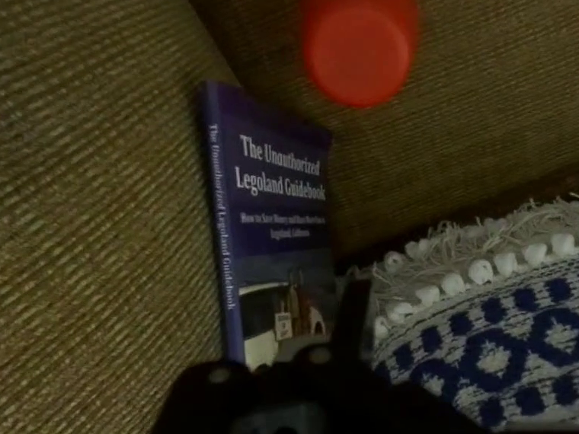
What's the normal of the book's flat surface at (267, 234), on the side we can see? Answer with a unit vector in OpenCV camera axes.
x=0.93, y=-0.11, z=-0.36
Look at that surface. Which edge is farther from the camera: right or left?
right
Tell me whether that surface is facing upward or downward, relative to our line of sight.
up
